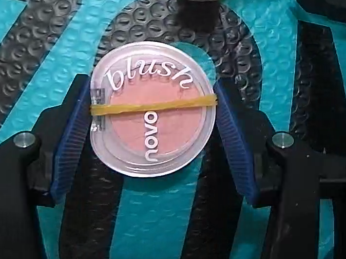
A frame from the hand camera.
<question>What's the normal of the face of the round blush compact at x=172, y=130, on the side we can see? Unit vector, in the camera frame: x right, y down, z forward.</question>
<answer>(0.10, 0.15, -0.98)</answer>
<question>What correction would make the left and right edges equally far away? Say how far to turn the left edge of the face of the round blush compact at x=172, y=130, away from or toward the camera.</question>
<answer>turn it away from the camera by 5 degrees</answer>
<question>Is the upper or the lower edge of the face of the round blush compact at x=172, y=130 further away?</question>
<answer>lower</answer>
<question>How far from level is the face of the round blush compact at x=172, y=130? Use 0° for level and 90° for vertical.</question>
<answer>5 degrees</answer>
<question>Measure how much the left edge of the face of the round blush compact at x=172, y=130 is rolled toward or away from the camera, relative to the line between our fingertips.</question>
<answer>0 degrees</answer>
